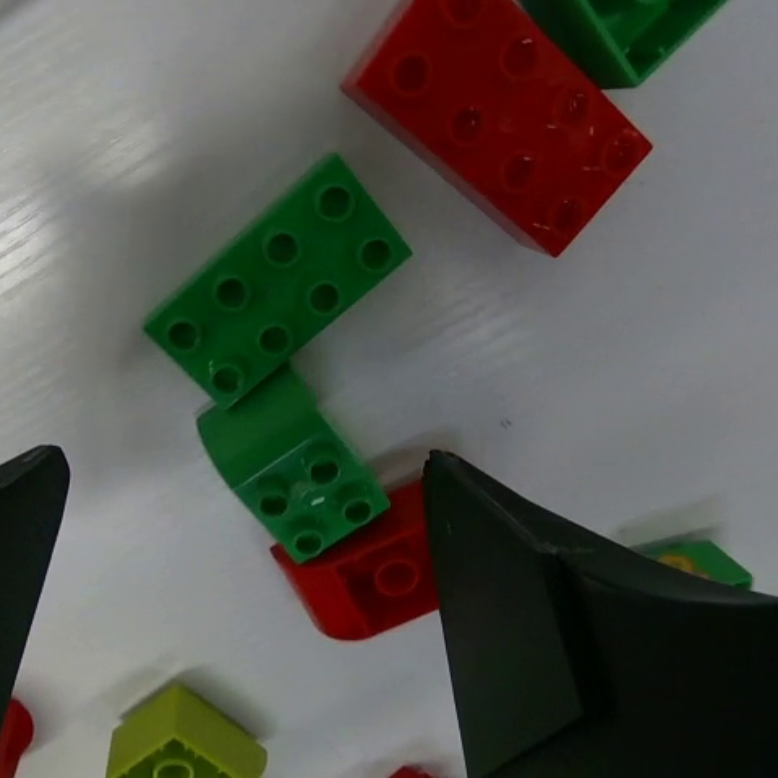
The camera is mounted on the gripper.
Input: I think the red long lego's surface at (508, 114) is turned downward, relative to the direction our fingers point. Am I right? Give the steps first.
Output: Normal (right, down, forward): (0.23, 0.40, -0.89)
Fingers: (-0.12, -0.77, 0.63)
Result: nope
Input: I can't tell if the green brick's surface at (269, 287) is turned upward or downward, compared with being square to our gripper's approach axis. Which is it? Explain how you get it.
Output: Normal (right, down, forward): (0.26, 0.39, -0.88)
Fingers: (-0.12, -0.77, 0.63)
Result: upward
